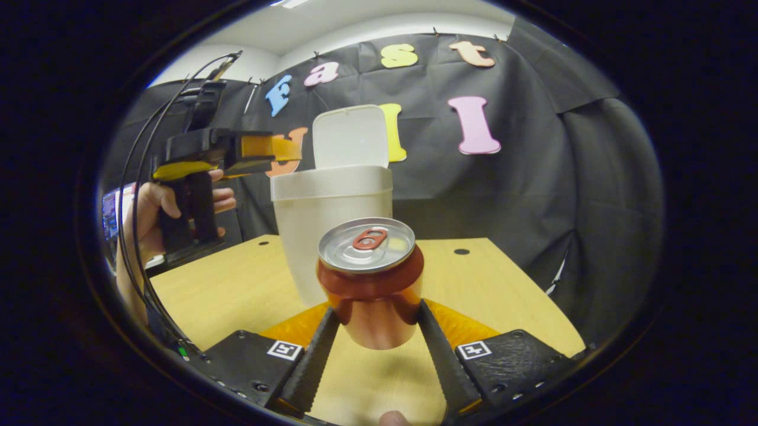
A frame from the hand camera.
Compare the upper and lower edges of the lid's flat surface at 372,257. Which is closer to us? The lower edge.
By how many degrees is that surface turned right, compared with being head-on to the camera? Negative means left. -8
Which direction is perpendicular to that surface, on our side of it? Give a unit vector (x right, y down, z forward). x=-0.08, y=-0.86, z=-0.50
